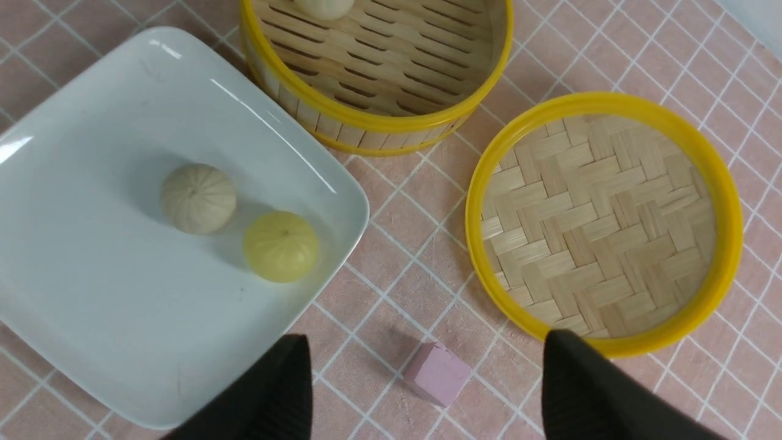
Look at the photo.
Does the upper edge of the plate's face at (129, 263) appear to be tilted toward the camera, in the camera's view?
No
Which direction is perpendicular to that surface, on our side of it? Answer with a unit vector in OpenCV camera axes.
[0.21, -0.24, -0.95]
